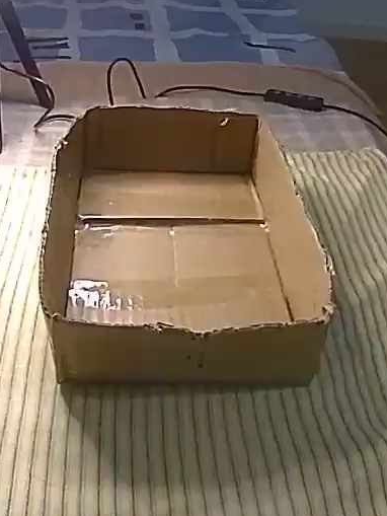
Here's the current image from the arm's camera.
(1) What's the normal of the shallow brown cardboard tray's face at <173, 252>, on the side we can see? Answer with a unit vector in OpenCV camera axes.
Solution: x=0.08, y=-0.77, z=-0.64
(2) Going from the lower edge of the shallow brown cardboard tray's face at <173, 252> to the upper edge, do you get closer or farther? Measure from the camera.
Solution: Farther.
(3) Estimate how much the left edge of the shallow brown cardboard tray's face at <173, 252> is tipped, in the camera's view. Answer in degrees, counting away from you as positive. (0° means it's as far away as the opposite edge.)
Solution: -6
